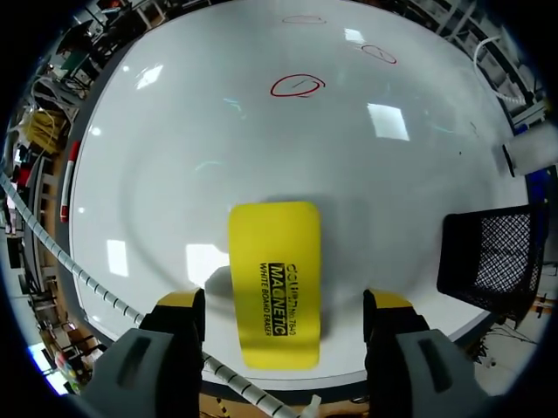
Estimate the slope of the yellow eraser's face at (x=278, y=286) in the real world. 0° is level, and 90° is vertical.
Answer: 0°.
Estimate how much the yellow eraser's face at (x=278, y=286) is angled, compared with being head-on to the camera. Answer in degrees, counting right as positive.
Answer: -3
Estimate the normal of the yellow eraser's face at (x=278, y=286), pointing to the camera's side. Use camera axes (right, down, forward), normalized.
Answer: (-0.05, -0.10, -0.99)
